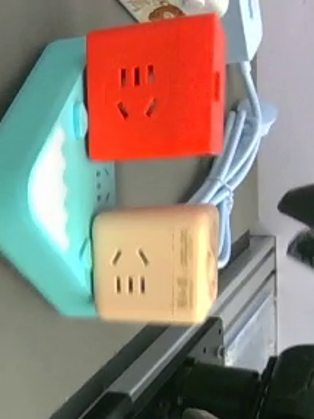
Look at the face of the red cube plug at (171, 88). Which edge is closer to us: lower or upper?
the lower edge
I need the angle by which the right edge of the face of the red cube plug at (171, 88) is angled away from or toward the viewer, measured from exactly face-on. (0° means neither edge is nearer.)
2 degrees away from the viewer
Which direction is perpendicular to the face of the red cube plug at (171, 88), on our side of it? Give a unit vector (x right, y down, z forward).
(0.03, -0.08, -1.00)
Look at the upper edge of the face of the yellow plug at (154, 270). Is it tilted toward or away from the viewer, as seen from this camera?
toward the viewer
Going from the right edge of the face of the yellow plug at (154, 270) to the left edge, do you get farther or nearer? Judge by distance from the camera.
farther
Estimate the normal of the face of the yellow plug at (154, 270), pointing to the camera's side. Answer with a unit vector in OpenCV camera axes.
(-0.19, 0.08, -0.98)
